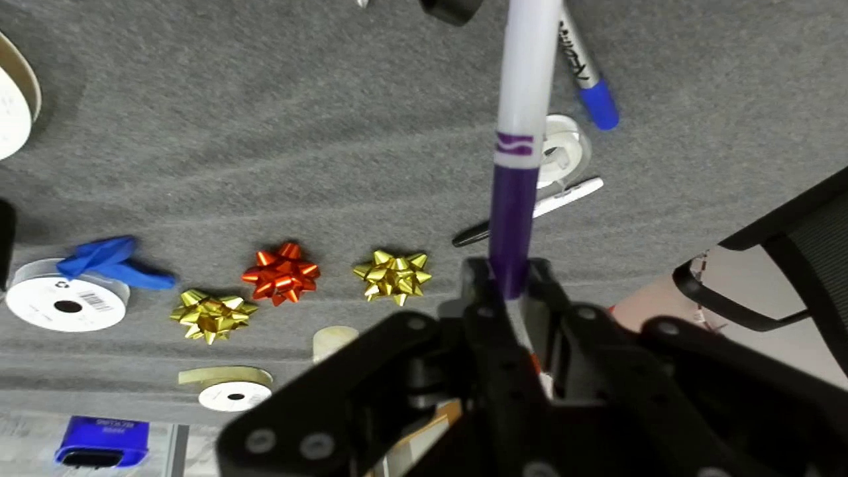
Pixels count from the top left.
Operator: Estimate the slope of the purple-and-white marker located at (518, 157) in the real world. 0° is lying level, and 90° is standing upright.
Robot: 26 degrees
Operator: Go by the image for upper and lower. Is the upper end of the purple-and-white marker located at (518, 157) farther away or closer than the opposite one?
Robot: closer
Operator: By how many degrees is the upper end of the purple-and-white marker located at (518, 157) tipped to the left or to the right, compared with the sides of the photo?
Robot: 5 degrees right
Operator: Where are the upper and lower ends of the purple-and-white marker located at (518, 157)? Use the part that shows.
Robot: (532, 0) and (505, 298)
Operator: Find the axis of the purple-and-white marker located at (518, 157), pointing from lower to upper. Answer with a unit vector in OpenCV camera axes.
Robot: [0.01, -0.91, -0.41]
